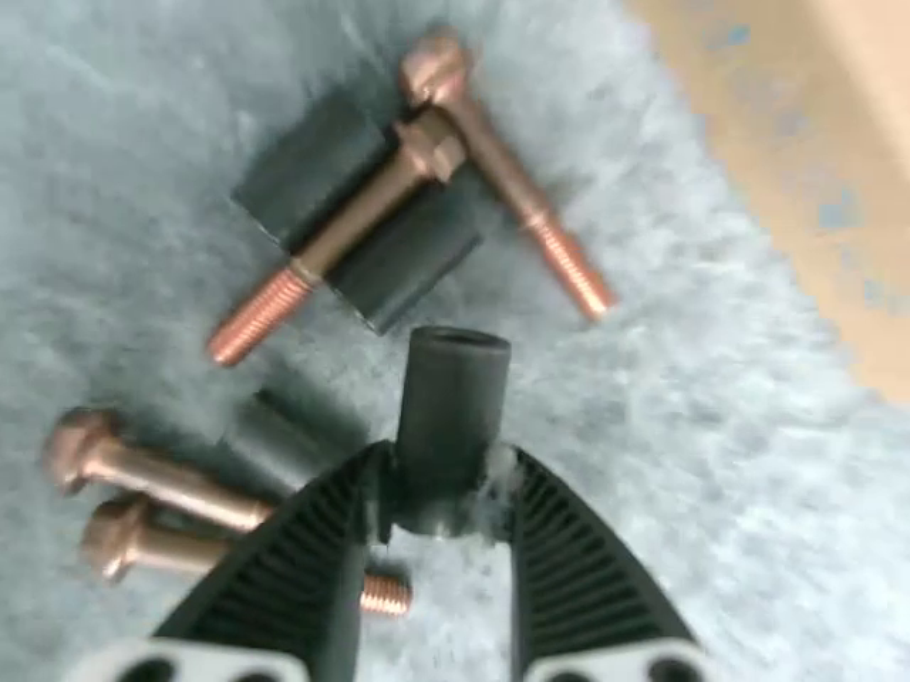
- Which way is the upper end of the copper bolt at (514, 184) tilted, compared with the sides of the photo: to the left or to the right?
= To the left.
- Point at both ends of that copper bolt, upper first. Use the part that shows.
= (417, 43) and (603, 314)
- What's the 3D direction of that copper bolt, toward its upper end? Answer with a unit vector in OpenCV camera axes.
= (-0.60, -0.76, -0.25)
